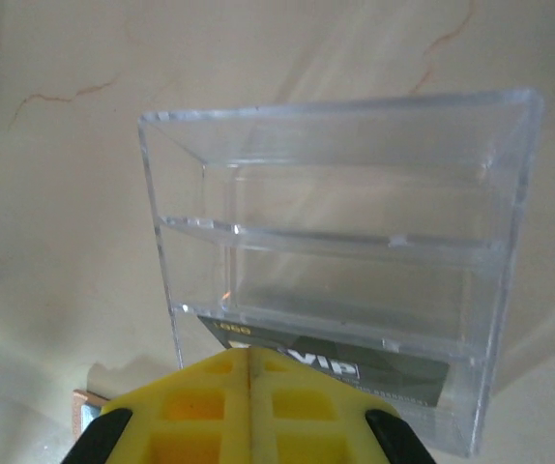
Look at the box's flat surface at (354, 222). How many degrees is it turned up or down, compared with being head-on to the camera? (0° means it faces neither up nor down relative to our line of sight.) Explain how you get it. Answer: Normal (right, down, forward): x=-0.34, y=0.17, z=-0.92
Result: Down by 8°
